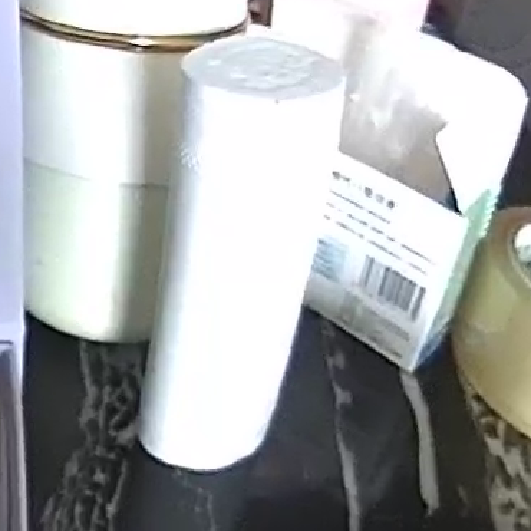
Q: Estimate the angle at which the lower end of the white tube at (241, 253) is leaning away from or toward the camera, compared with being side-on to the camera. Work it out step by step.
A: Ends: lower (191, 470); upper (276, 35)
Axis, upper to lower (right, down, forward): x=-0.20, y=0.82, z=0.54
Result: away from the camera by 35 degrees
